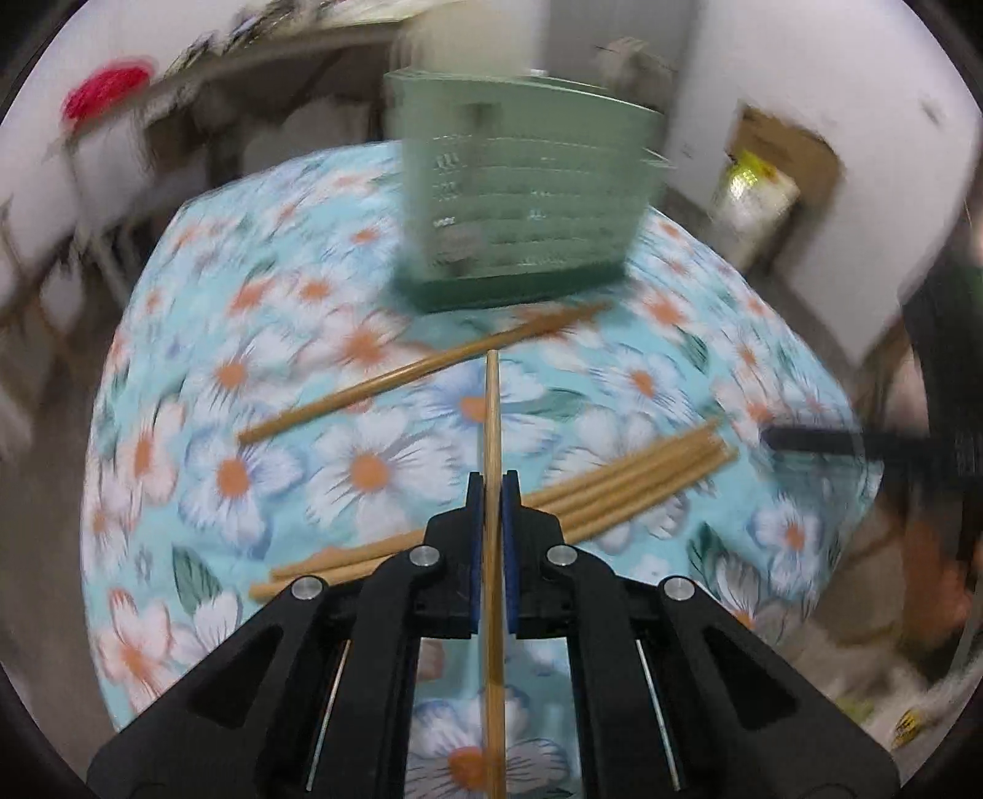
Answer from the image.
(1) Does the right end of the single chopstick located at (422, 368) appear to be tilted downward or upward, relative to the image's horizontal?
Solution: Up.
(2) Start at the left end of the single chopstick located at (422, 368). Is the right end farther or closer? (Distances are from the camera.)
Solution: Farther.
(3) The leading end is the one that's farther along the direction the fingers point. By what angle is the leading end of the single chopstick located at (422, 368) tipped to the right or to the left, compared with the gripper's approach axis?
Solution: Right by 58°.
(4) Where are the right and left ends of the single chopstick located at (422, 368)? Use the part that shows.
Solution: (611, 302) and (238, 442)
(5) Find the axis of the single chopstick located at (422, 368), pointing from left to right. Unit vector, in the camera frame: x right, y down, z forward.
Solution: x=0.83, y=-0.37, z=0.43
